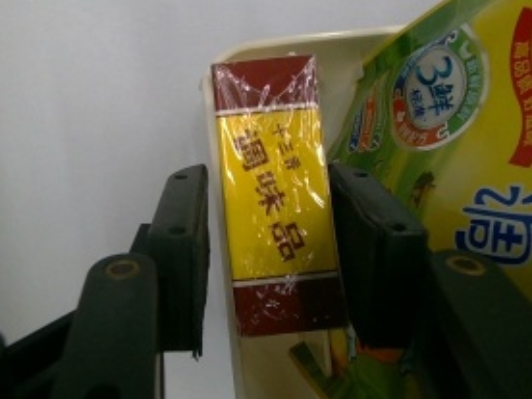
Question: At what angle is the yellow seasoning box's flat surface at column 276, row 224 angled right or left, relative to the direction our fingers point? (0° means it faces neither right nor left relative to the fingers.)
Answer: 2° left

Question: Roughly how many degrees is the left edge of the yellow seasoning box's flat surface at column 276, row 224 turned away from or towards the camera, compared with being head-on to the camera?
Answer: 5° towards

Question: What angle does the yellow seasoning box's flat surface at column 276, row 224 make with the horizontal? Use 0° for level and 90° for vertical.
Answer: 12°

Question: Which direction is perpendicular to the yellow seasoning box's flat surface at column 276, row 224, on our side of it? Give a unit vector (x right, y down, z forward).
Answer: [0.07, -0.04, -1.00]

